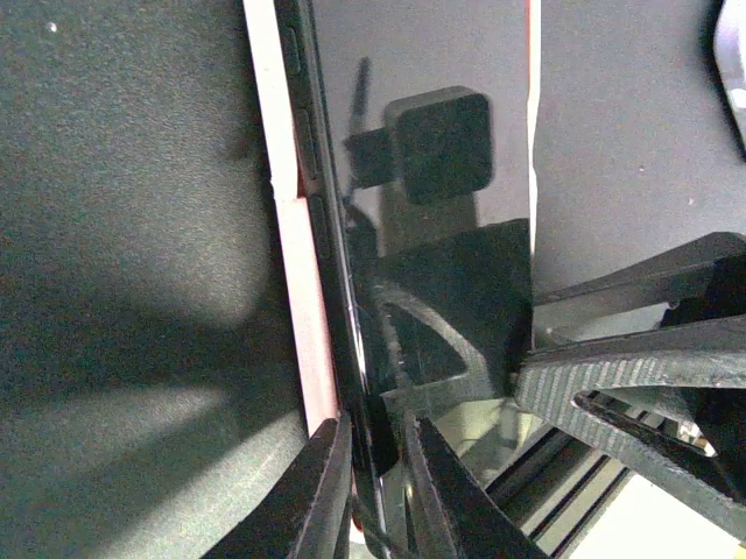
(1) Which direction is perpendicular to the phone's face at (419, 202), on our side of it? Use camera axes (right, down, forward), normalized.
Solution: (0.65, 0.13, -0.74)
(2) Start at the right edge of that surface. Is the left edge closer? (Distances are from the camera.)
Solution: yes
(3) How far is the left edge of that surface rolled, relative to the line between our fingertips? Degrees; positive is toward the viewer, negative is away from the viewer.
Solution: 42
